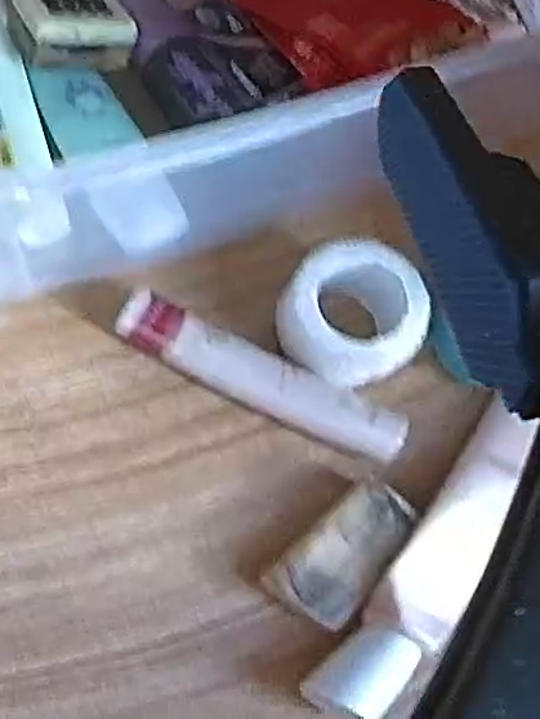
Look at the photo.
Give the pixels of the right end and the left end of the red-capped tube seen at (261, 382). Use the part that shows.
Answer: (404, 448) and (122, 305)
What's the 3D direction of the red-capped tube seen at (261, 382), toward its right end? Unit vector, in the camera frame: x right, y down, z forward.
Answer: (0.87, 0.49, 0.07)
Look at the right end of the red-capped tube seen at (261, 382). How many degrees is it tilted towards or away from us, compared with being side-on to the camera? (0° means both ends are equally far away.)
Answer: Away by 5 degrees.
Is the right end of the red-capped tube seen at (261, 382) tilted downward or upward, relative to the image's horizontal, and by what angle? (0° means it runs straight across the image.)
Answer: Down by 27 degrees.
